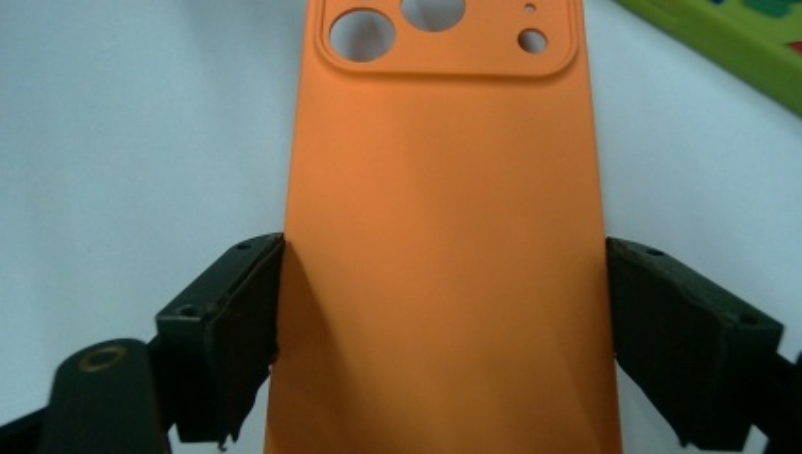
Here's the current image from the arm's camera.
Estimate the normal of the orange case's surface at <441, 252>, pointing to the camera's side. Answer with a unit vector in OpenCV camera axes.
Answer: [-0.02, -0.24, -0.97]
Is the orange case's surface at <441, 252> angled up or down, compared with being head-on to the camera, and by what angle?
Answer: Up by 10 deg
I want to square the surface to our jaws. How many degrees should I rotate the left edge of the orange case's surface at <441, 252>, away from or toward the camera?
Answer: Turn it toward the camera by 2 deg
